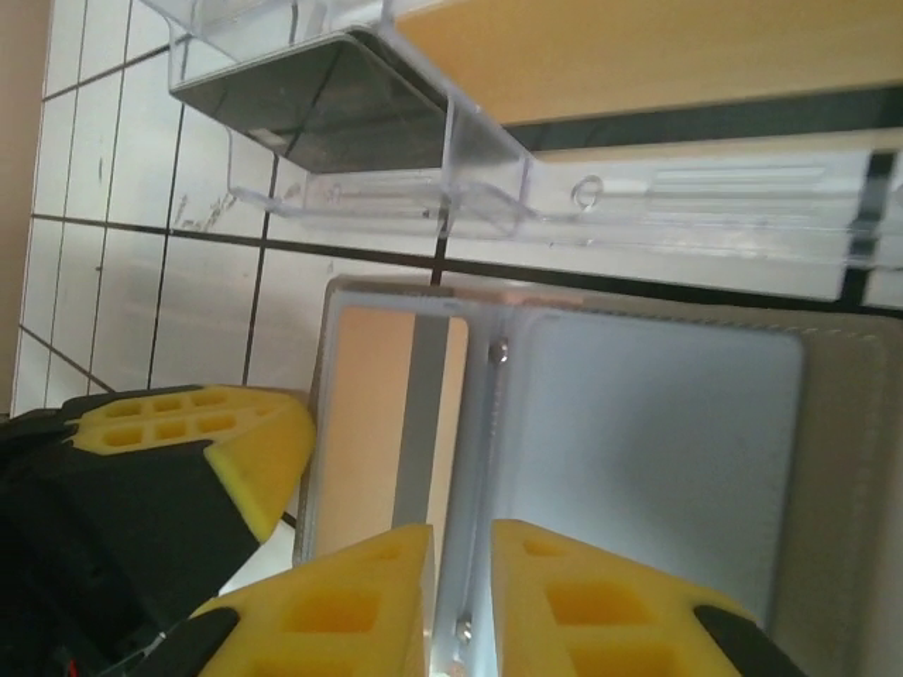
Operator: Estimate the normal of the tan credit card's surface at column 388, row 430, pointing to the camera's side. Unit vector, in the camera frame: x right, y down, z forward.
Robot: x=-0.65, y=-0.07, z=-0.76
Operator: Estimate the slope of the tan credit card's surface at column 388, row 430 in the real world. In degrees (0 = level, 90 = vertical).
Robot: 1°
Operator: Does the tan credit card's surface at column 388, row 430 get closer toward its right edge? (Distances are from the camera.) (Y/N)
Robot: Y
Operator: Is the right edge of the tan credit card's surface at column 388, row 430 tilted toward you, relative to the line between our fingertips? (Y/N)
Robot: Y
